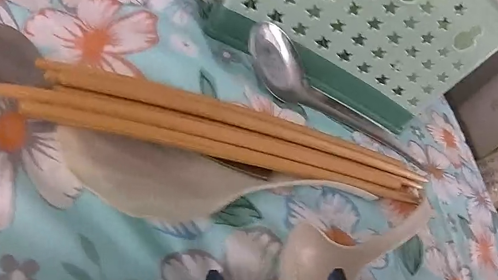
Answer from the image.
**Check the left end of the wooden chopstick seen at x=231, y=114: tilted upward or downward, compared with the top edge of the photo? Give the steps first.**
Ends: left x=34, y=68; right x=426, y=178
Result: upward

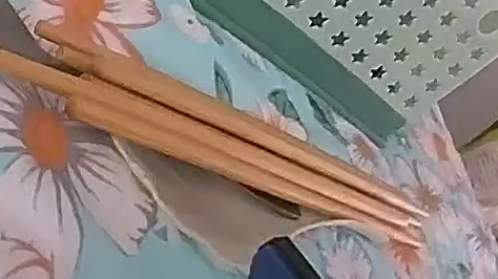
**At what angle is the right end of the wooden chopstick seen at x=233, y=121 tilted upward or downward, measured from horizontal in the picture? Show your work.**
Ends: right x=427, y=213; left x=34, y=32
Result: downward by 25°

